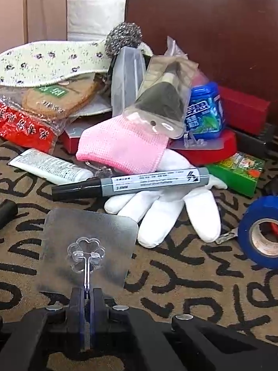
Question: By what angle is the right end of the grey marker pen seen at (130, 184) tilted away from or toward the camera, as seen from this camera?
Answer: Away by 9 deg

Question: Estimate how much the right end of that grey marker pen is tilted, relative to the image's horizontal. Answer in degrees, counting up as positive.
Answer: 7

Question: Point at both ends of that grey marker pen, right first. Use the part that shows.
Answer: (209, 175) and (51, 195)

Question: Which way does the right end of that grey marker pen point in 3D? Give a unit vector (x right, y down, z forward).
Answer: [0.98, -0.13, 0.18]

